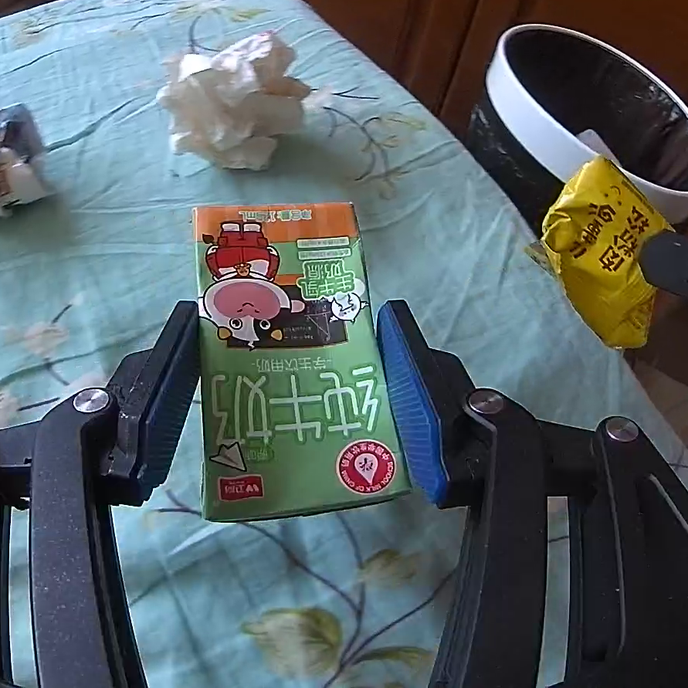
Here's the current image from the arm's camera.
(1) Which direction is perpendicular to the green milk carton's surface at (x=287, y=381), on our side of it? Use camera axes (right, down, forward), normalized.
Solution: [0.19, -0.34, -0.92]
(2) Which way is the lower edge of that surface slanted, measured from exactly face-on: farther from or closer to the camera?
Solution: Closer
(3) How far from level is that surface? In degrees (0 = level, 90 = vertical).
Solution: 4°
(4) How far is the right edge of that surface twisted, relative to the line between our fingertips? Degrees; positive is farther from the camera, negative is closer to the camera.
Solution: 4
